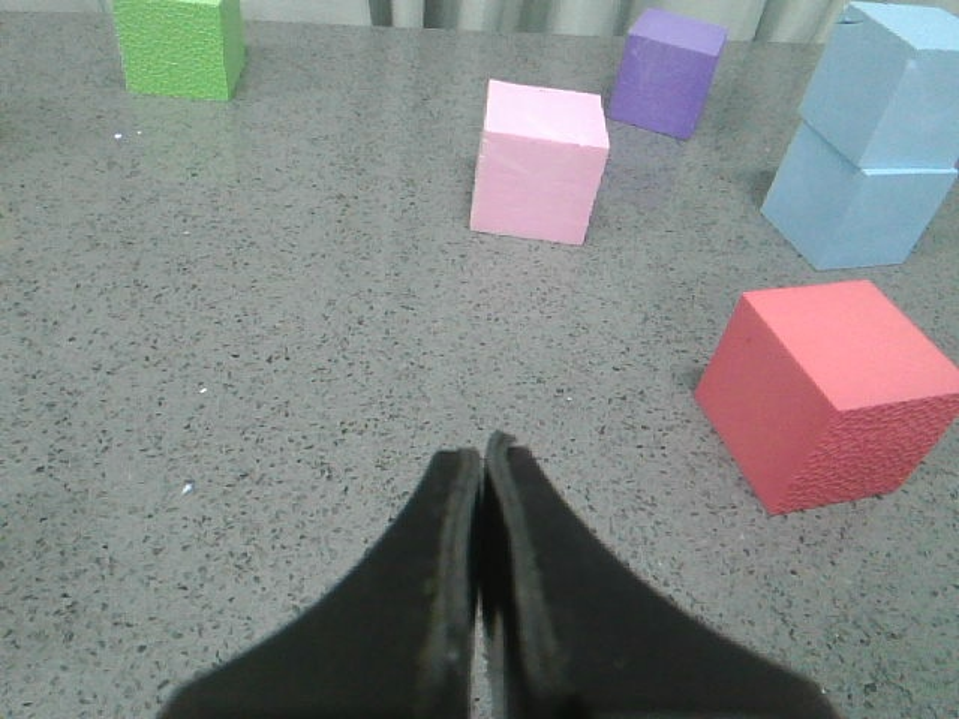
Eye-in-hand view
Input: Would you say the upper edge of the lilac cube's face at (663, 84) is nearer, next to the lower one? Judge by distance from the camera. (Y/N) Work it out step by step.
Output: Normal (right, down, forward): [-0.39, 0.61, -0.69]
Result: Y
